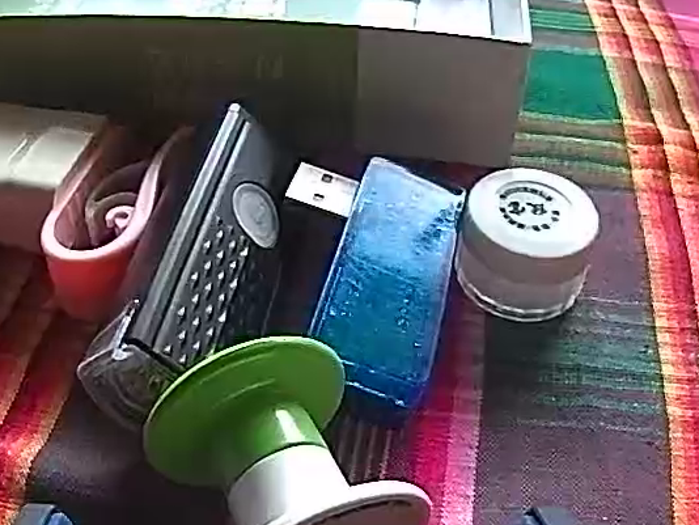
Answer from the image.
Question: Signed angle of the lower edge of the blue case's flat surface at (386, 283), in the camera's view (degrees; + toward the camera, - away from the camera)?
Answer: 37

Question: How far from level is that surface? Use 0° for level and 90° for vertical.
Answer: 11°

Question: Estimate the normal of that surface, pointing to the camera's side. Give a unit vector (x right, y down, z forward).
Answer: (0.19, -0.61, -0.77)

